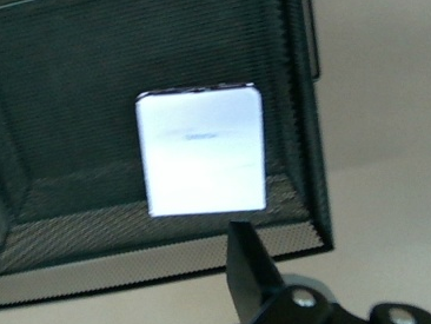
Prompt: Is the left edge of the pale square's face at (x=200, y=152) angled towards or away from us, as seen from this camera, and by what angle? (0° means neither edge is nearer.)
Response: 6 deg towards

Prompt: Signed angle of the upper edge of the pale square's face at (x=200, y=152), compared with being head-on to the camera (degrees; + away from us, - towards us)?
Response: -28

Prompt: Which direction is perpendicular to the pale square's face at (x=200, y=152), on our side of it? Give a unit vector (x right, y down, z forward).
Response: x=0.11, y=0.48, z=-0.87

